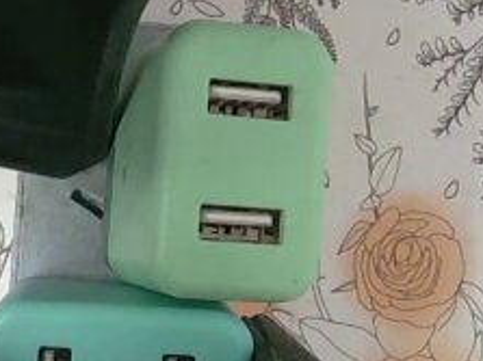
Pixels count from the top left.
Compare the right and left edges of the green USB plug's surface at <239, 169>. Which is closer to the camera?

The left edge.

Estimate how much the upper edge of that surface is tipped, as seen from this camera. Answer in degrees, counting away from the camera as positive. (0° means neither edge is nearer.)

4

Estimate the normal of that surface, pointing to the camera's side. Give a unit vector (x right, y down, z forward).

x=0.24, y=-0.05, z=-0.97

